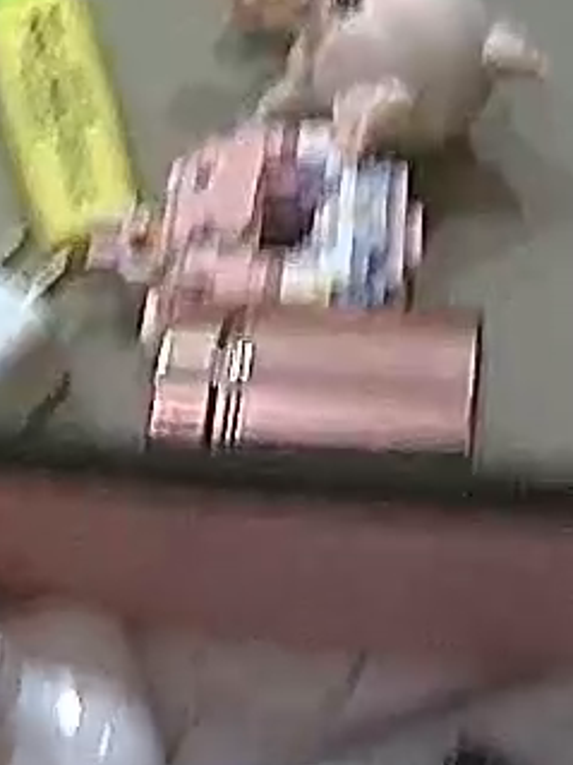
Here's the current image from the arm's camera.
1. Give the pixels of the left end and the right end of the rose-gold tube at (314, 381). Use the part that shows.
(151, 375) and (478, 386)
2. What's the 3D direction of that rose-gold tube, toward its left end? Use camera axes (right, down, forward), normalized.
x=-0.99, y=-0.03, z=0.13
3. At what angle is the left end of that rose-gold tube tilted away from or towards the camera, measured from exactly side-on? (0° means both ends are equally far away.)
6 deg away from the camera
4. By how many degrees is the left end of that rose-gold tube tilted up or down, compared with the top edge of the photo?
2 deg up
